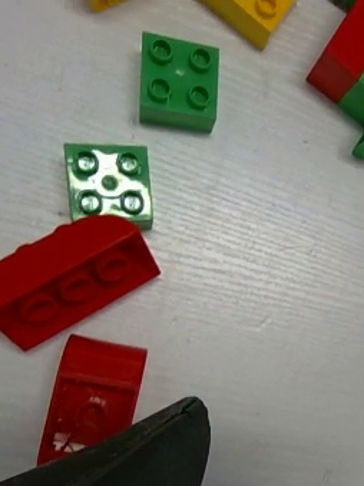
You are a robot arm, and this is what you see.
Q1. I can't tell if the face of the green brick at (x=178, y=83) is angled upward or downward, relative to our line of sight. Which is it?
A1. upward

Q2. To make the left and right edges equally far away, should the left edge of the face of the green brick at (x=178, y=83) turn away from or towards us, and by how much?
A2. turn it away from us by 6°

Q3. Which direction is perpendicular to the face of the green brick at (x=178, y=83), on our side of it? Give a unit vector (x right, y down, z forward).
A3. (0.09, -0.12, -0.99)

